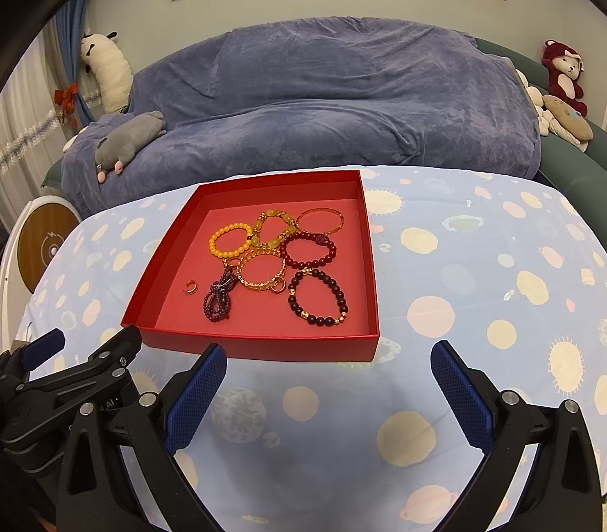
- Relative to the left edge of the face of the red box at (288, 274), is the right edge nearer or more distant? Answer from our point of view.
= nearer
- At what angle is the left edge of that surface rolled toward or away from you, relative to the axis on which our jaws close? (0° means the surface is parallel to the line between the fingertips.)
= 4° away
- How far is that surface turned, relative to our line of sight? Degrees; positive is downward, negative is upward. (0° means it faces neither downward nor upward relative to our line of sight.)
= -40
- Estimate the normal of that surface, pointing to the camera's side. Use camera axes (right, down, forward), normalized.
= (-0.14, -0.65, -0.74)
